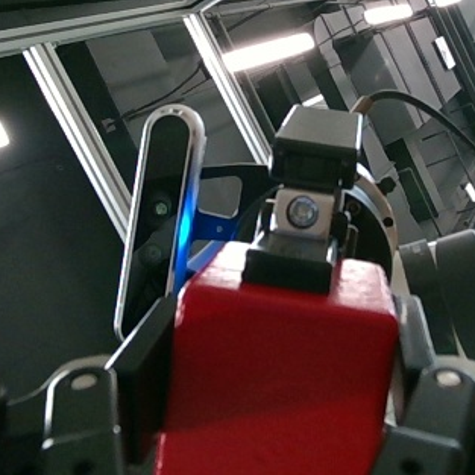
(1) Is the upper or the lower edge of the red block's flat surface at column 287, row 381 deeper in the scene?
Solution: lower
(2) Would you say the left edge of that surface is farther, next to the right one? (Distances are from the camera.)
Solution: yep
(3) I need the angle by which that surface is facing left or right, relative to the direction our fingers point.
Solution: left by 5°
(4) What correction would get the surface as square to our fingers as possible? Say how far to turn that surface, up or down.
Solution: turn it down by 7°
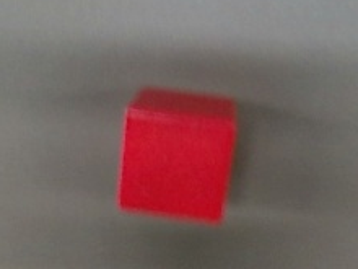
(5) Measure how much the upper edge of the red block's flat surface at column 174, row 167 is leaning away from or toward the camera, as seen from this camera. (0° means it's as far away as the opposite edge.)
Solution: toward by 19°
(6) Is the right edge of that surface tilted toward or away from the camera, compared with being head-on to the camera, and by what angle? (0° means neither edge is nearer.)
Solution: toward by 5°
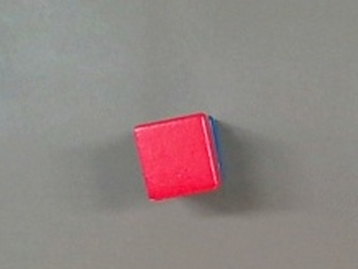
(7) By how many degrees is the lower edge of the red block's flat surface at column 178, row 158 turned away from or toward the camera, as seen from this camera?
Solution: away by 5°
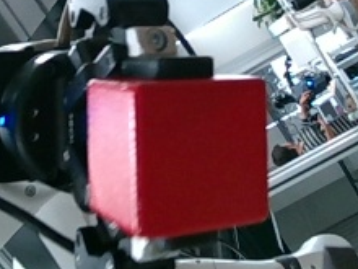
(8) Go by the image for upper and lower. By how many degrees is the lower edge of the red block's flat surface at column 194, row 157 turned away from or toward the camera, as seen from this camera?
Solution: away by 7°
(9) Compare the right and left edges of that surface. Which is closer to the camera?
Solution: left
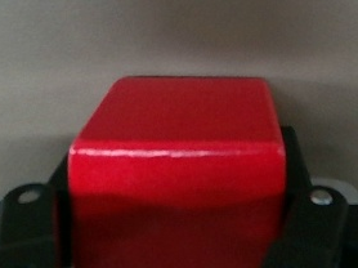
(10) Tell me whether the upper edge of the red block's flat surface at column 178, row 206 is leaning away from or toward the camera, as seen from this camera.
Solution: toward
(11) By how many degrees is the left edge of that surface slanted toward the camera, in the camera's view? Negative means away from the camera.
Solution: -5
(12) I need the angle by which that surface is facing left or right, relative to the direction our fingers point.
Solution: 0°
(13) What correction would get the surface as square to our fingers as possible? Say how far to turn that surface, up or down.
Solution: turn it up by 4°
